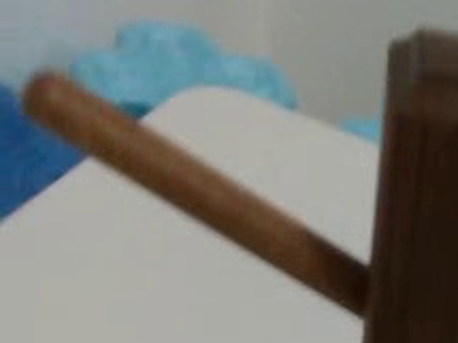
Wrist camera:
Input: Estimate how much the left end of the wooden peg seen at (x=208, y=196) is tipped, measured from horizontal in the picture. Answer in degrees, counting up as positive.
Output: 31
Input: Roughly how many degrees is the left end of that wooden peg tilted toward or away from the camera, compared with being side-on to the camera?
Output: Toward by 13°
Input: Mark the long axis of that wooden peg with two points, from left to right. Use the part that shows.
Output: (x=26, y=85) and (x=372, y=296)
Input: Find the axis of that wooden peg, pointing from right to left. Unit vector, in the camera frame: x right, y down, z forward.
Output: (-0.83, -0.51, -0.23)
